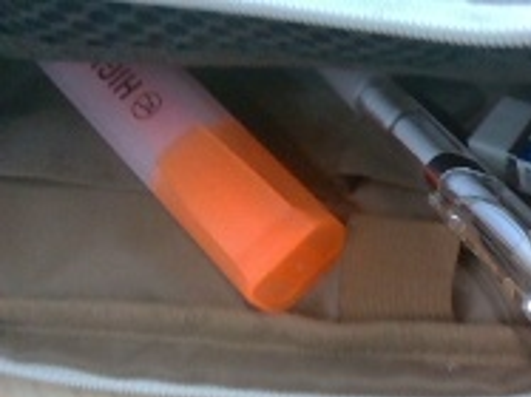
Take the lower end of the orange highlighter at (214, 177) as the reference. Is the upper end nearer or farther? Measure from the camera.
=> farther
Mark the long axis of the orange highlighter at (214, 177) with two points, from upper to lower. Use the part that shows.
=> (80, 42) and (317, 283)
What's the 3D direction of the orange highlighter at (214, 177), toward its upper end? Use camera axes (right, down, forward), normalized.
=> x=-0.51, y=-0.57, z=0.64
